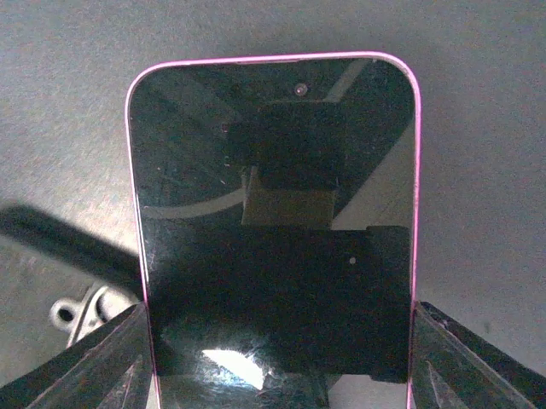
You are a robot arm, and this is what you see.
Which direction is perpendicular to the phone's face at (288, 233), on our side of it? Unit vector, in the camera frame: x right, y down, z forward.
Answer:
(-0.05, 0.12, -0.99)
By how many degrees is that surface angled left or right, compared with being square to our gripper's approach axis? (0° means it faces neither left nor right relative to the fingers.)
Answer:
Left by 2°
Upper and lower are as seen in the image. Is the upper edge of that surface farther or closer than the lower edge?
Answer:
Closer
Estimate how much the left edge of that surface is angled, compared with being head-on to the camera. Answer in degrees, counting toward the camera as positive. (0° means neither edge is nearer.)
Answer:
0
